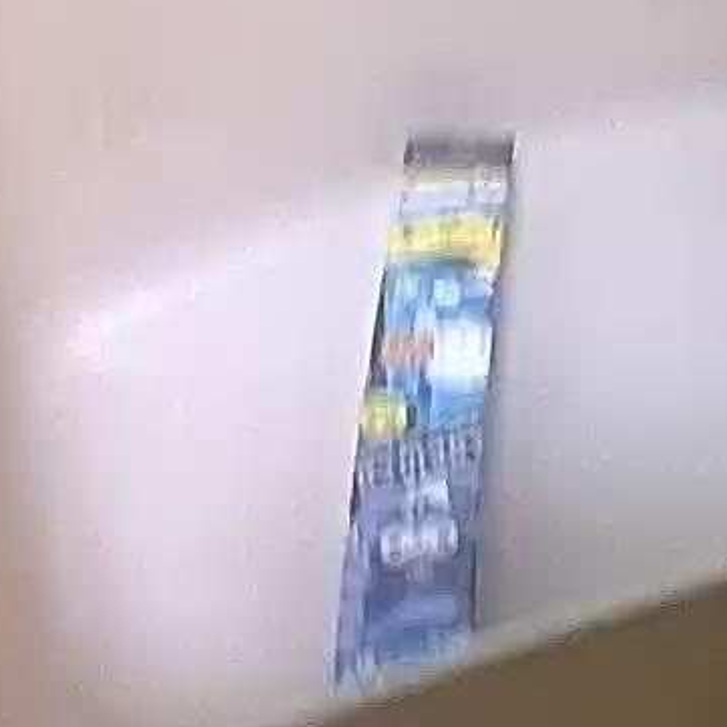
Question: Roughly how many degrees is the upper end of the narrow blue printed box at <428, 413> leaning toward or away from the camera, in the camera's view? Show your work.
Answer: Ends: upper <467, 138>; lower <407, 690>
Axis, lower to upper (right, down, forward): x=0.08, y=-0.70, z=0.71
Result: Away by 45 deg.

